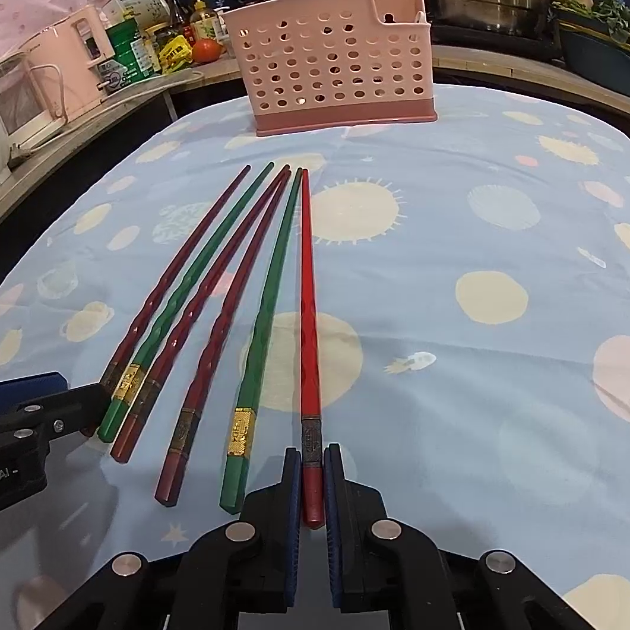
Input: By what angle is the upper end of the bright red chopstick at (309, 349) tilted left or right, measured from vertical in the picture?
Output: 1 degree left
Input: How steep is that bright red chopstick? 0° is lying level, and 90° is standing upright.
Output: 1 degree
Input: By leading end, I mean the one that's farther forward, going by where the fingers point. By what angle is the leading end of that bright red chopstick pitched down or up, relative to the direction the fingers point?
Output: 41 degrees up
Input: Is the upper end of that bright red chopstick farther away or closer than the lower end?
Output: Farther away
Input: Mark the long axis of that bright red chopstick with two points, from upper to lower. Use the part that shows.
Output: (305, 170) and (314, 528)
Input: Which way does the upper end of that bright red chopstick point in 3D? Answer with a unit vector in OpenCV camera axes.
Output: (-0.03, -0.74, 0.68)
